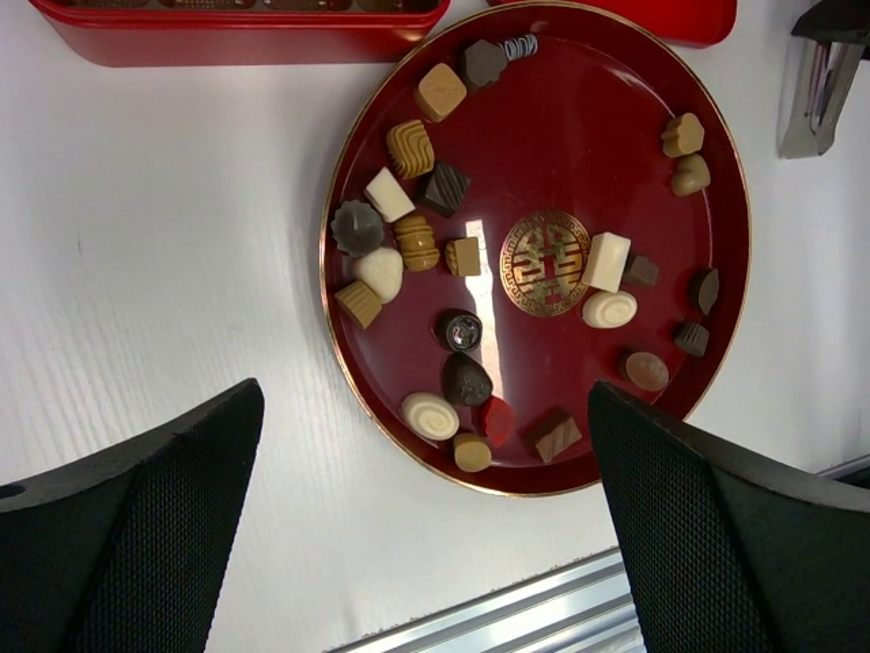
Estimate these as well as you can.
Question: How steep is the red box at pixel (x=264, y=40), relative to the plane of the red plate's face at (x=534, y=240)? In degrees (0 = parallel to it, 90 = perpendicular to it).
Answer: 1°

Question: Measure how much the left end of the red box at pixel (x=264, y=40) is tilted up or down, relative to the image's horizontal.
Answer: down by 1°

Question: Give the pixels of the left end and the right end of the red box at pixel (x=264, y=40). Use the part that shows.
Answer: (x=45, y=42) and (x=448, y=37)

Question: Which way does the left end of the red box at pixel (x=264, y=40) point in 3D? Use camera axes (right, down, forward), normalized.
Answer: x=-0.94, y=0.16, z=-0.29

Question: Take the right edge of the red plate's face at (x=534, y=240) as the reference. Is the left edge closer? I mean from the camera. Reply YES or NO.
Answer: YES

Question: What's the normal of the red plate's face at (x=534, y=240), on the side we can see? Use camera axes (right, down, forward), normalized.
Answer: x=0.32, y=0.13, z=-0.94

